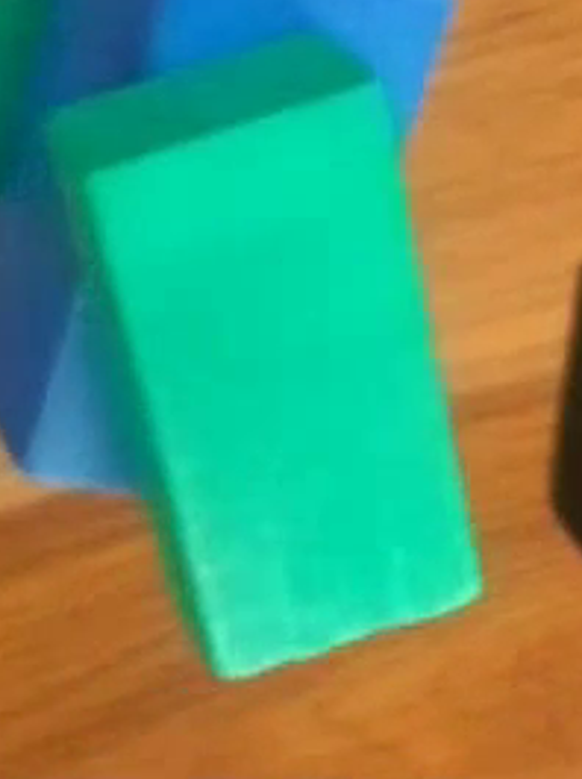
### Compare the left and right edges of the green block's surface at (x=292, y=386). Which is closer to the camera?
the left edge

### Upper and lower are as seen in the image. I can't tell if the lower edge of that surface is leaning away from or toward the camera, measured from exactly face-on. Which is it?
away from the camera

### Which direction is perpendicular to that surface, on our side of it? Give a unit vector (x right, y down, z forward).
(0.35, 0.39, -0.85)

